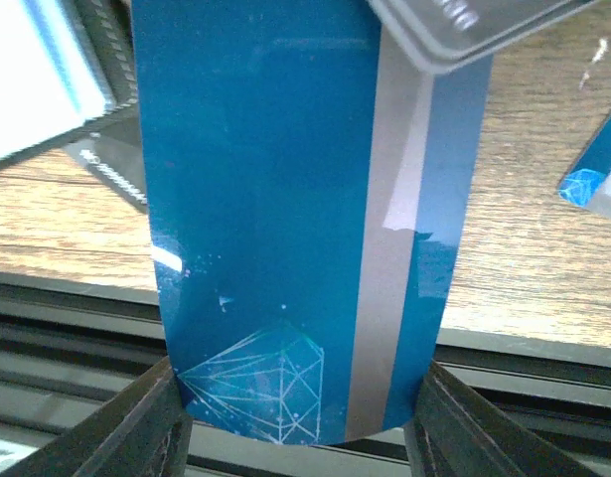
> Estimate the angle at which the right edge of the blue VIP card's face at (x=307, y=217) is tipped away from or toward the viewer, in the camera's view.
2 degrees away
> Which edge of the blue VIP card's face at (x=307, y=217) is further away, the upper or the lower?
lower
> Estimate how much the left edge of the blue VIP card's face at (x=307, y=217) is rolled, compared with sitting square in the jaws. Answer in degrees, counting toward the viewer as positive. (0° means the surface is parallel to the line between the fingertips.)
1
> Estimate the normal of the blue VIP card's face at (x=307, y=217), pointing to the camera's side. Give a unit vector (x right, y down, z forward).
[0.03, 0.37, -0.93]
